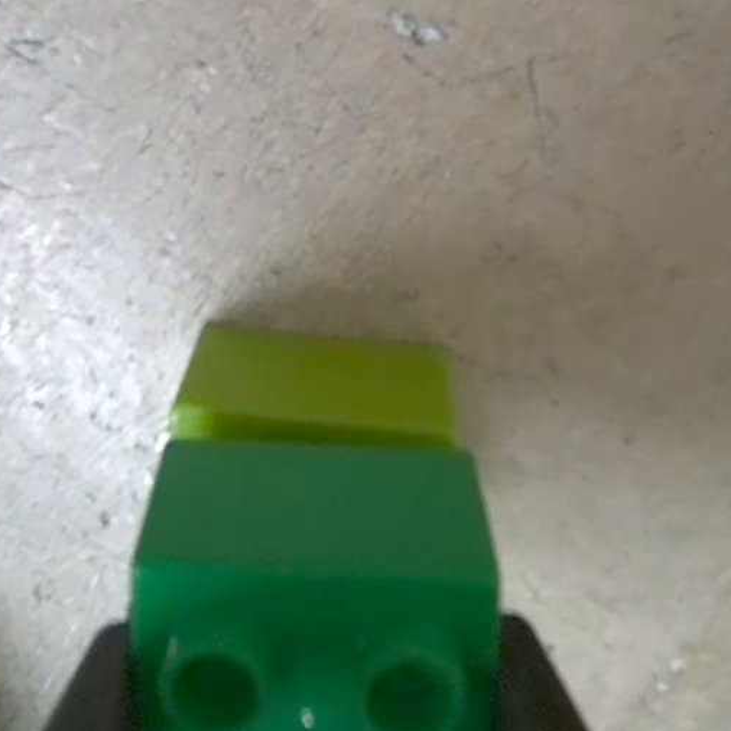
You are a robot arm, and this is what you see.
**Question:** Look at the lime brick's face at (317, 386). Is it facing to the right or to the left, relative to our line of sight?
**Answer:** To the right.

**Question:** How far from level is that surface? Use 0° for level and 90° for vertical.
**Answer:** 88 degrees.

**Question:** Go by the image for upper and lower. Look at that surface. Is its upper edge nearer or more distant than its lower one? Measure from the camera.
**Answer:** More distant.

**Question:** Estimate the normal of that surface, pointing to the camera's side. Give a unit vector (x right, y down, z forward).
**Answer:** x=0.11, y=-0.87, z=-0.49

